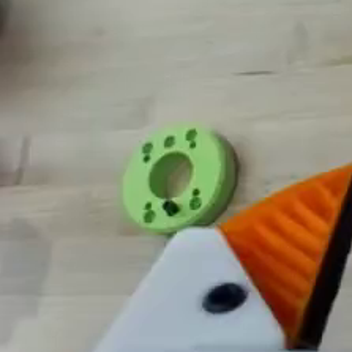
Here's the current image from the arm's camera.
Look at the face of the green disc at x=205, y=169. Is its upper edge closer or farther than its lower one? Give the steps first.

Normal (right, down, forward): x=-0.58, y=-0.28, z=-0.77
Result: Farther

